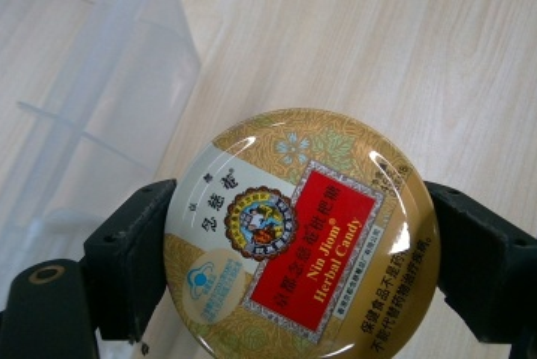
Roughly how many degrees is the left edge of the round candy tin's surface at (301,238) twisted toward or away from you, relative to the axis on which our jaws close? 2° away from me
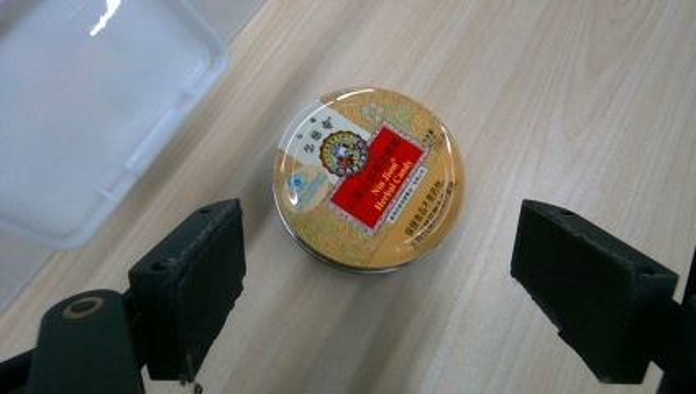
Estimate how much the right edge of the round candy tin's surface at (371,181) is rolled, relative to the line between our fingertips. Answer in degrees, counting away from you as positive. 5
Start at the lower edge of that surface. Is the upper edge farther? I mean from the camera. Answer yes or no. Yes
